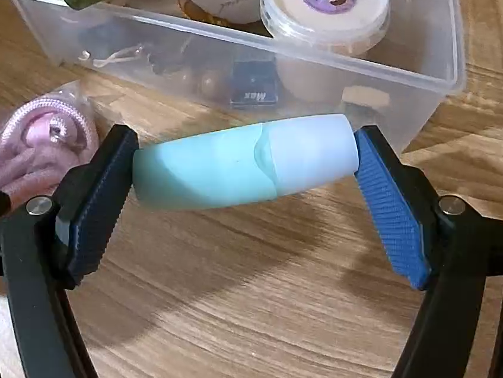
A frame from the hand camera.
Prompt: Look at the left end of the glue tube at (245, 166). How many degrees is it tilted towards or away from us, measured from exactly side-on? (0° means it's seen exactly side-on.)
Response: 0 degrees.

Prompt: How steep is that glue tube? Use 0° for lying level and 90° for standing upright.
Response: 0 degrees.

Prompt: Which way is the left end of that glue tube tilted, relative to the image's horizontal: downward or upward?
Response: Down.

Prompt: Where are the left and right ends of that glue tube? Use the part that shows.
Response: (133, 183) and (355, 140)

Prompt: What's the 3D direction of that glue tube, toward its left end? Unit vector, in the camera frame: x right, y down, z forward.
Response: x=-0.98, y=0.20, z=0.00

